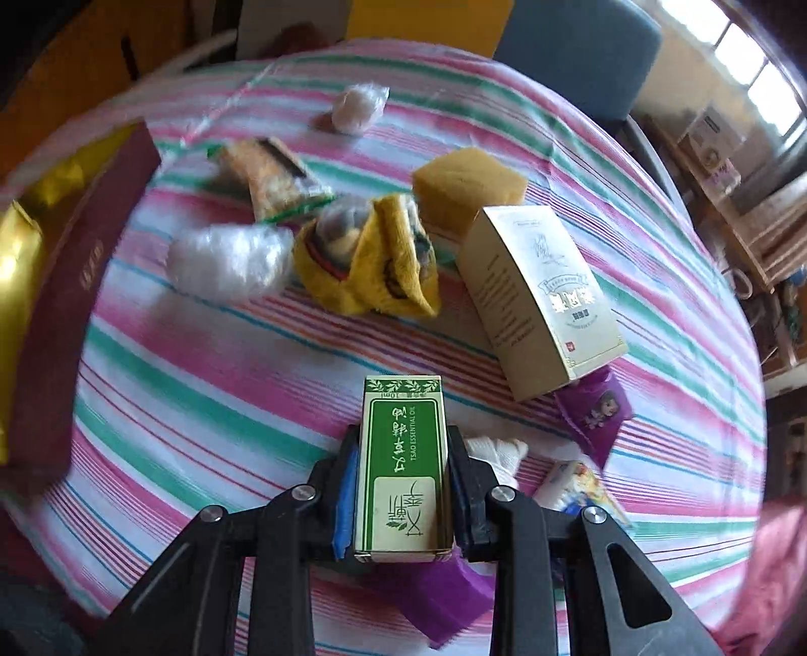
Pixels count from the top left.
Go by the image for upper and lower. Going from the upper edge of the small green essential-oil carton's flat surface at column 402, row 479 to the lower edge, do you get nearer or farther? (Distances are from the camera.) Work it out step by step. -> Normal (right, down, forward): [-0.04, -0.73, -0.69]
Result: nearer
